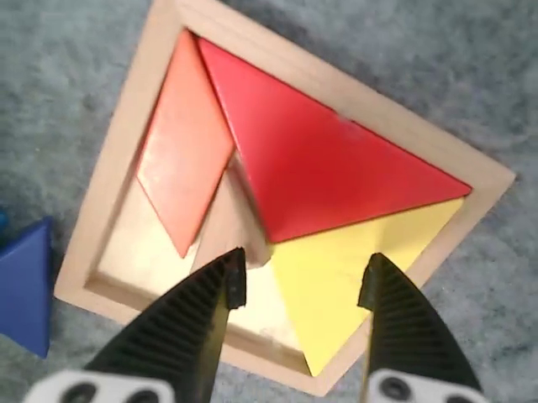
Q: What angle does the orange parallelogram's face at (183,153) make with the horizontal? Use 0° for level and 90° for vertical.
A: 2°
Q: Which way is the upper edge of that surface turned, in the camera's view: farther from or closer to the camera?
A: Closer
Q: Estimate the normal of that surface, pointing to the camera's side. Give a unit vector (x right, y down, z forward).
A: [-0.07, 0.42, -0.91]
